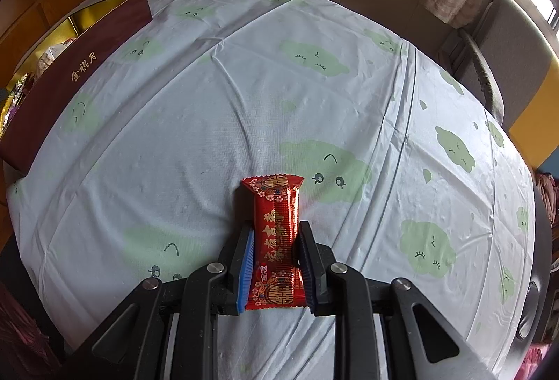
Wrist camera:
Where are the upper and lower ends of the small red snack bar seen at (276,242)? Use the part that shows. (276,174) and (275,310)
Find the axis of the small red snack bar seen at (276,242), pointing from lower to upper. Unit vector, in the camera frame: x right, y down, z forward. (0.00, -0.97, 0.22)
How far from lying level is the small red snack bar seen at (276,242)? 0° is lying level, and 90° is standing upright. 5°.
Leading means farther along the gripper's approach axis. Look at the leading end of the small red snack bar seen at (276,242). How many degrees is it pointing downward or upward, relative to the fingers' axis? 57° upward.
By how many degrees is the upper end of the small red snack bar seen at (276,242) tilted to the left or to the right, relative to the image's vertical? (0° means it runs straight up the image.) 0°.
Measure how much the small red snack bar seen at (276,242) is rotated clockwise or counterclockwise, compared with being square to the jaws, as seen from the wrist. 0°.
